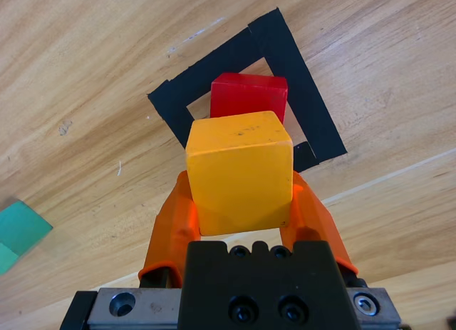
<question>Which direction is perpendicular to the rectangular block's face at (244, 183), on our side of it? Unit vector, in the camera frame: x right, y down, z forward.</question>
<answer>(0.01, 0.47, -0.88)</answer>
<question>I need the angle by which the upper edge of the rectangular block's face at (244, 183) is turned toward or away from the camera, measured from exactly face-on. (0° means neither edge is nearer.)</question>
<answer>32° toward the camera.</answer>
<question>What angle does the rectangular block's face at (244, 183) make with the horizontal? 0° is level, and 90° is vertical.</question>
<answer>11°.</answer>
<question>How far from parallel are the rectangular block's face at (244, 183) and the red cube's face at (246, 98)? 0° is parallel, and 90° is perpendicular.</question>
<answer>11°.</answer>
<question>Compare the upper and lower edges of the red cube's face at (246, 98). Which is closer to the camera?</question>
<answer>The upper edge.</answer>
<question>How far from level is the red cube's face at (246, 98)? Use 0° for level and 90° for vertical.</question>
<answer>3°.</answer>
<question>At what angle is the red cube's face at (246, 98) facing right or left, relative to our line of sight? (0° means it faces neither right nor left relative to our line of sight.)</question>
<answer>8° left.</answer>
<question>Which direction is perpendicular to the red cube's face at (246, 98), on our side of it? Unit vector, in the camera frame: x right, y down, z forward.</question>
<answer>(-0.19, 0.46, -0.87)</answer>
